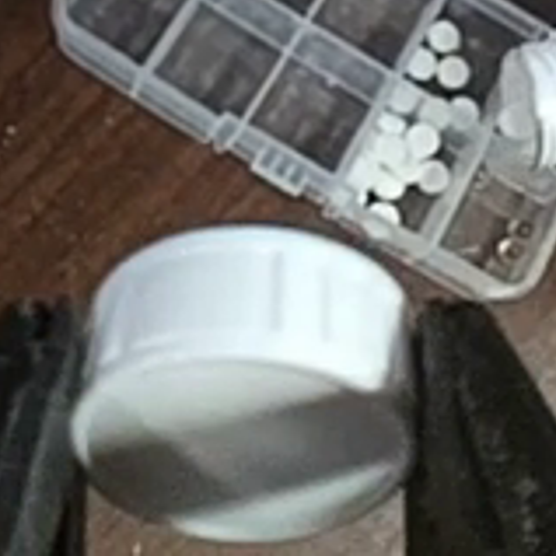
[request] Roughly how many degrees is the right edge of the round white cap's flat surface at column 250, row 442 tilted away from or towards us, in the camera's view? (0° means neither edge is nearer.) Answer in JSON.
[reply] {"direction": "towards", "degrees": 3}
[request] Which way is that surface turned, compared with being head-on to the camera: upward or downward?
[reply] Down
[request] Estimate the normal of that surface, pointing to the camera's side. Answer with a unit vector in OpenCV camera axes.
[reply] [-0.01, 0.71, -0.70]
